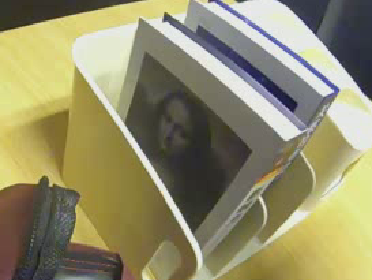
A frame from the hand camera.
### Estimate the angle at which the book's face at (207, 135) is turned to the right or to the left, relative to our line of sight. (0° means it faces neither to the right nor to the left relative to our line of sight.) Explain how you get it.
Normal (right, down, forward): (-0.73, 0.23, -0.65)
Result: 45 degrees to the left

